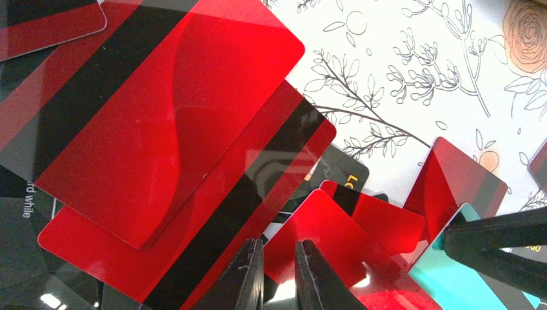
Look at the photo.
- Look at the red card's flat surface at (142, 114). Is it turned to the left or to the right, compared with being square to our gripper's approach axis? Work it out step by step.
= Normal (right, down, forward): [0.29, 0.06, -0.95]
Fingers: [0.02, -0.42, 0.91]
Result: right
